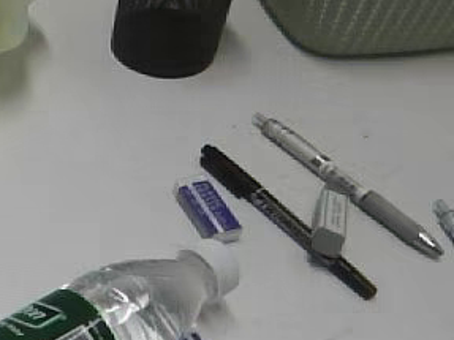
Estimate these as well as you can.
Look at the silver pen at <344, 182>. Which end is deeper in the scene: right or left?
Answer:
Left
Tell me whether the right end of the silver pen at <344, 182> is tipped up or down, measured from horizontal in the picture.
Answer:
Down
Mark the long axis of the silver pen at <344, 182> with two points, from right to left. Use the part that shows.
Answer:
<440, 255> and <254, 115>
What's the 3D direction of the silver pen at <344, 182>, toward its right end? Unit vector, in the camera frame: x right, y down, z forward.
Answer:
x=0.68, y=0.60, z=-0.43
